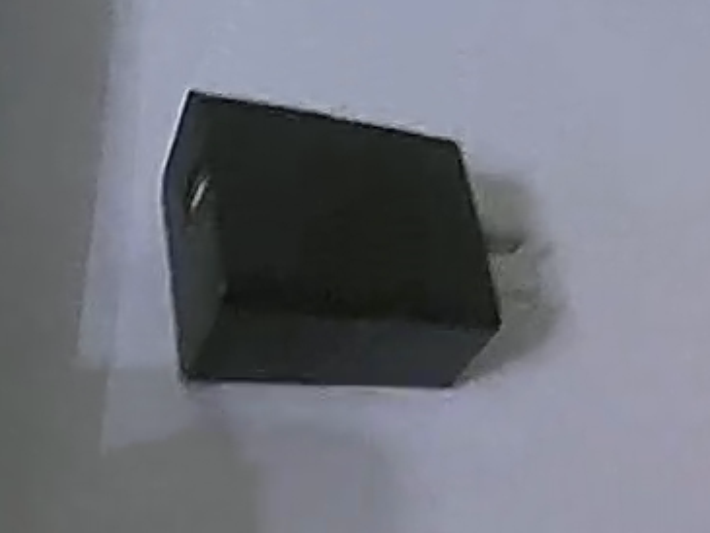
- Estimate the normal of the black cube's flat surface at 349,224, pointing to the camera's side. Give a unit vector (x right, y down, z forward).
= [0.39, -0.49, -0.78]
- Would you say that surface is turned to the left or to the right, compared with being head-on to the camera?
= to the right
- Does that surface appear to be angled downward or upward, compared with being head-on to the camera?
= upward
